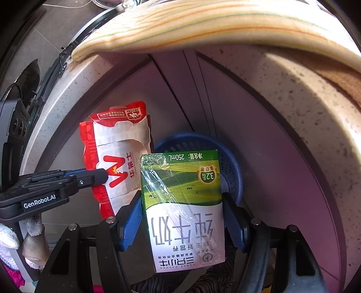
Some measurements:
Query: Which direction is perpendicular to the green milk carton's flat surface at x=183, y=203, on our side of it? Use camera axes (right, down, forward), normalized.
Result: (0.05, -0.24, -0.97)
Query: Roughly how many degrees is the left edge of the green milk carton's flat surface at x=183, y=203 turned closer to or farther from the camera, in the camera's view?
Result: closer by 4°
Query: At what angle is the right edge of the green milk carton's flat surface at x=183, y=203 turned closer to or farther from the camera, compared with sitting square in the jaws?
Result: farther by 3°
